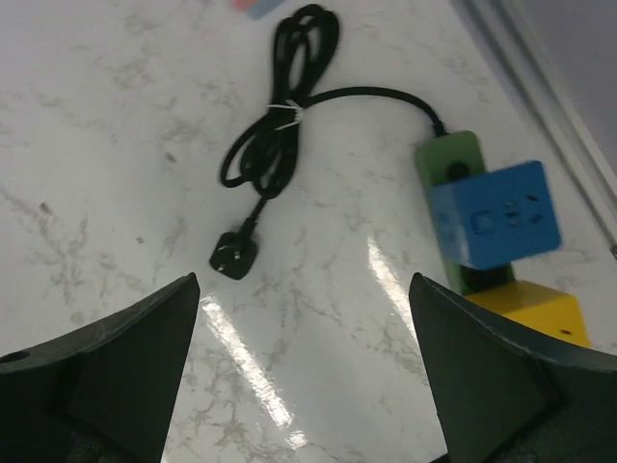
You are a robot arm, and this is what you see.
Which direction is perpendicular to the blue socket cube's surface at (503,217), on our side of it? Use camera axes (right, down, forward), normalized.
[-0.04, -0.01, -1.00]
